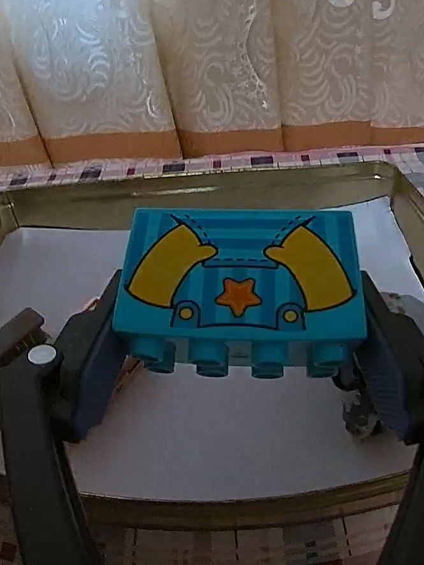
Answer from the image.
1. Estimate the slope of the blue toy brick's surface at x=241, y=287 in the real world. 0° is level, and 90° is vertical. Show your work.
Normal (right, down, forward): [-0.09, -0.42, -0.90]
Up: [-0.07, -0.69, -0.72]
Result: 19°
